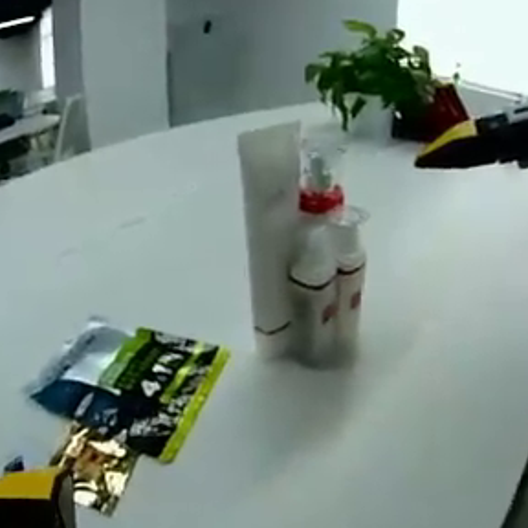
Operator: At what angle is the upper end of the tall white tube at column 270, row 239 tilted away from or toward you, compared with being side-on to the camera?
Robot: toward by 27 degrees
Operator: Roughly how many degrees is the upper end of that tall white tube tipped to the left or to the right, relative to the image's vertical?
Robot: 0 degrees
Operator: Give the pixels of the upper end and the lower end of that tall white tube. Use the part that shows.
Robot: column 271, row 121 and column 272, row 358
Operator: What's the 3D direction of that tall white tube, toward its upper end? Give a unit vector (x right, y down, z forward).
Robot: x=-0.02, y=-0.89, z=-0.46
